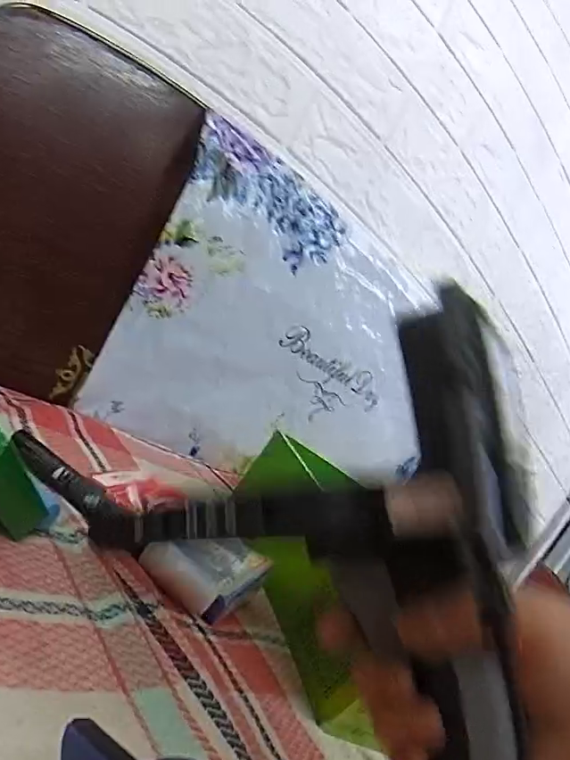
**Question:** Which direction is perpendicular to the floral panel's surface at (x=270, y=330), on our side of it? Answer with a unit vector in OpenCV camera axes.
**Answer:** x=0.60, y=0.45, z=-0.66

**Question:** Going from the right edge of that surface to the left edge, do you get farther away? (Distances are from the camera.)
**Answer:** no

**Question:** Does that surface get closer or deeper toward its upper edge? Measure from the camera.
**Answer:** closer

